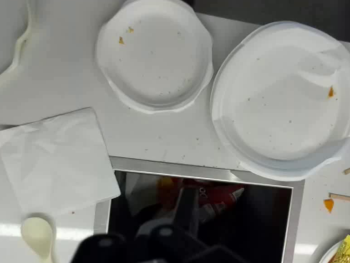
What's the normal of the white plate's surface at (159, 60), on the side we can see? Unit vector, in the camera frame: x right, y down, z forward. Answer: x=0.03, y=0.04, z=-1.00
